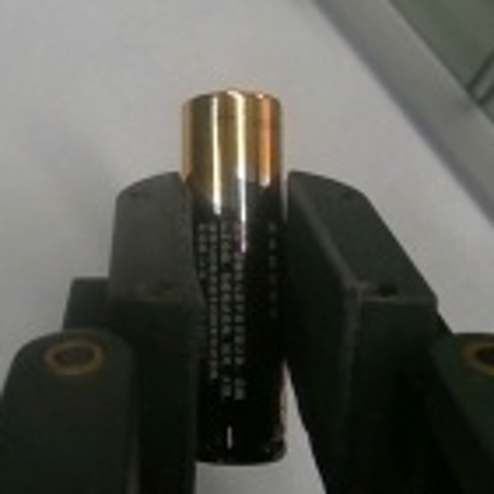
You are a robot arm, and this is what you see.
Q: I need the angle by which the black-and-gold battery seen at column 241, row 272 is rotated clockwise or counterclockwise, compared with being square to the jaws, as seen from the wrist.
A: Counterclockwise by 3°
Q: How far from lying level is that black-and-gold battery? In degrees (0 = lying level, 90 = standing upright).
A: 9°
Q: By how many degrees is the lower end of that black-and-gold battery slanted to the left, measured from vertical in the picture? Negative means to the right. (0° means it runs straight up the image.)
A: -3
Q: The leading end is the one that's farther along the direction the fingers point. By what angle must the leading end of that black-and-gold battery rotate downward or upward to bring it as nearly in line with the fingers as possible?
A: Turn it downward by 64°
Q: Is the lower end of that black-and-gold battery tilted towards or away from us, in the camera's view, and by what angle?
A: Towards us by 4°
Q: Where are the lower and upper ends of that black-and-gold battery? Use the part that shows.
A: column 251, row 461 and column 231, row 91
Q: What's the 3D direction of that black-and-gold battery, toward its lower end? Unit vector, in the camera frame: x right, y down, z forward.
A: [0.05, 0.99, -0.10]
